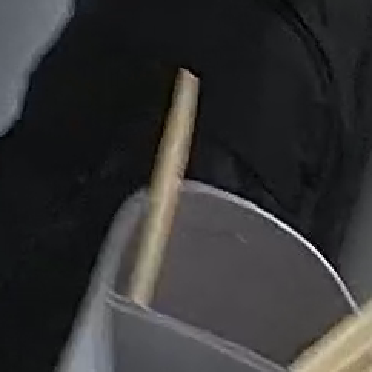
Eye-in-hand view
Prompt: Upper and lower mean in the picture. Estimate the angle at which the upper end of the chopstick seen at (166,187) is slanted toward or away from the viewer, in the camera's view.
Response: Away from the viewer by 5 deg

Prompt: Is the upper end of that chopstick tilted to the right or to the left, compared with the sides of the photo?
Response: To the right

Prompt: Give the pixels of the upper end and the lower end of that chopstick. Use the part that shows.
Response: (191,70) and (135,304)

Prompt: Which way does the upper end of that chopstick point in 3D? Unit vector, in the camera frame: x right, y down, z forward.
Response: [0.30, -0.95, 0.10]

